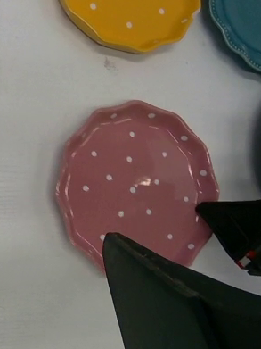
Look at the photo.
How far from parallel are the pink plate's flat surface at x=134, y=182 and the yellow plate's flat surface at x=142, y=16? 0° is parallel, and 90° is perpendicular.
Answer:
3°
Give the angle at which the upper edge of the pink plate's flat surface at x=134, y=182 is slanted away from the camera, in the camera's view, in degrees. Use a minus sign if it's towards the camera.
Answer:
7
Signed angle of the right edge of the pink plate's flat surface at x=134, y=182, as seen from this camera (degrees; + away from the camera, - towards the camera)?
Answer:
32
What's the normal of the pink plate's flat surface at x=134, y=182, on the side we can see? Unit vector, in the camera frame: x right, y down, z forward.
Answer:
[0.51, -0.12, -0.85]
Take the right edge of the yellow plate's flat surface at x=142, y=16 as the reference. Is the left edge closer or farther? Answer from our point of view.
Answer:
closer
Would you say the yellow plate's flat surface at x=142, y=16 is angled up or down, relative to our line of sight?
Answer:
up
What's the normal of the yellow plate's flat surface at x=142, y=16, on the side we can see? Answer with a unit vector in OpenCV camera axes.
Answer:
[0.51, -0.16, -0.84]
